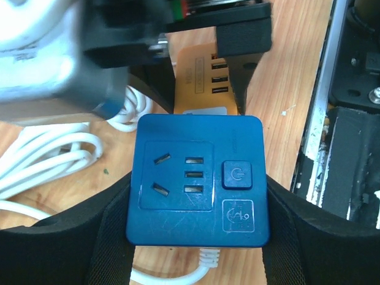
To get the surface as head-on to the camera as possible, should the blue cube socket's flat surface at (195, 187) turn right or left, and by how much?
turn it 2 degrees right

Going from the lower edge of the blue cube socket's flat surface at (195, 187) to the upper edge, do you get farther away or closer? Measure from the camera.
farther away

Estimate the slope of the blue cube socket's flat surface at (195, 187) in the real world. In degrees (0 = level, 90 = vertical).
9 degrees

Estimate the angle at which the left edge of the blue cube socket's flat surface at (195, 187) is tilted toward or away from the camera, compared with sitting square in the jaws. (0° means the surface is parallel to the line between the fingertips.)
0 degrees

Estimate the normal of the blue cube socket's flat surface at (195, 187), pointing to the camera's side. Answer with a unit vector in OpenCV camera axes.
(-0.05, -0.38, -0.92)

